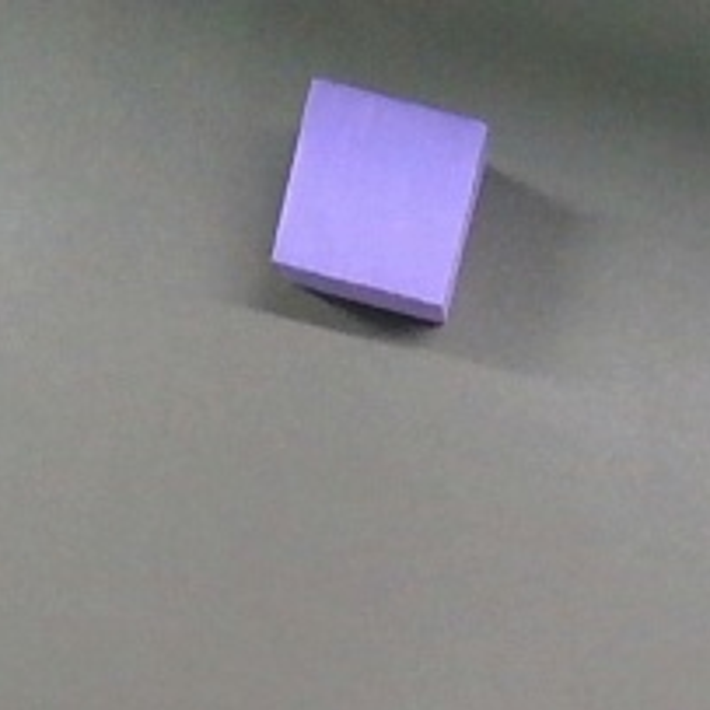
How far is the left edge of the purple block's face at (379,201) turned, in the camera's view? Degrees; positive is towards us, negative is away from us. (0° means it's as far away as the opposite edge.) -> -1
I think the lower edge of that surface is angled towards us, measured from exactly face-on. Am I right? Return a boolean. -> true
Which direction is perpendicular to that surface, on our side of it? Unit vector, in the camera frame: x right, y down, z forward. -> [-0.03, -0.07, -1.00]
